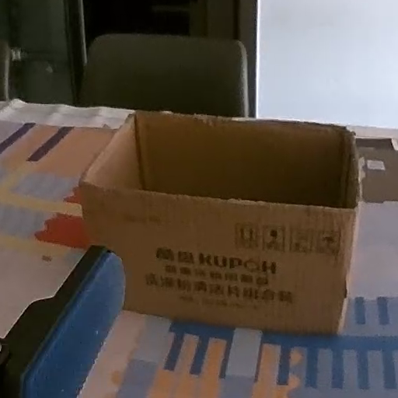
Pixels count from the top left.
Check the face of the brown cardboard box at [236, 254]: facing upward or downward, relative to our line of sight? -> Downward
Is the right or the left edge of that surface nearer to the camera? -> The right edge
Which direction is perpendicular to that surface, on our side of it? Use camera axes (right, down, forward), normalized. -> (-0.25, 0.57, -0.78)
